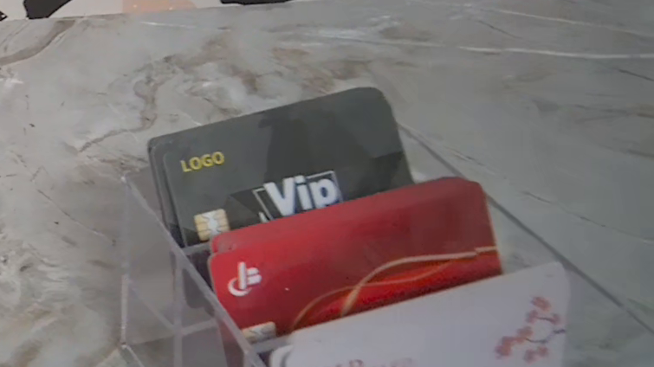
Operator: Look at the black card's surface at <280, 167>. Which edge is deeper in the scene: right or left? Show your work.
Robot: Normal (right, down, forward): x=0.68, y=-0.16, z=-0.72
Result: Right.
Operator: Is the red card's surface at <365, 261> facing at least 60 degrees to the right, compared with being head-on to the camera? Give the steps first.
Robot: Normal (right, down, forward): x=0.67, y=-0.18, z=-0.72
Result: No.
